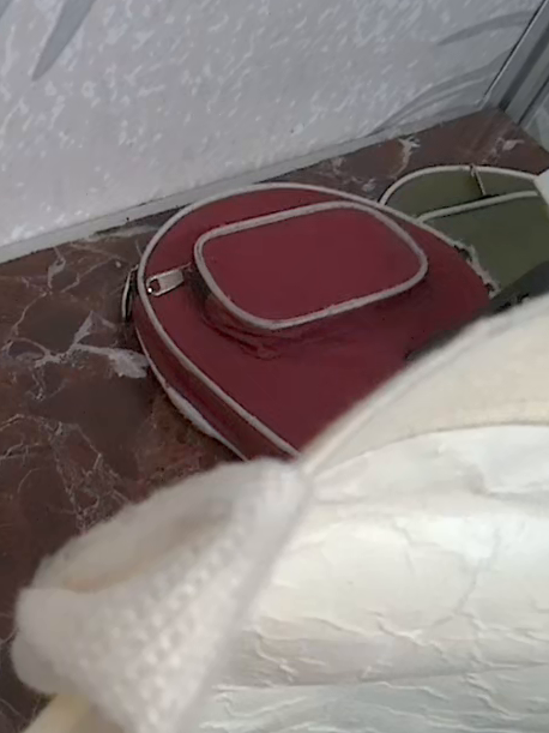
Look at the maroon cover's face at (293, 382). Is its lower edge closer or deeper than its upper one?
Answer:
Closer.
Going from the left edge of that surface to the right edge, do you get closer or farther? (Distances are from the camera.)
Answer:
Farther.
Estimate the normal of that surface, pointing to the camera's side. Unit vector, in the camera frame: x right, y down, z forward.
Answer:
[0.33, -0.61, -0.72]
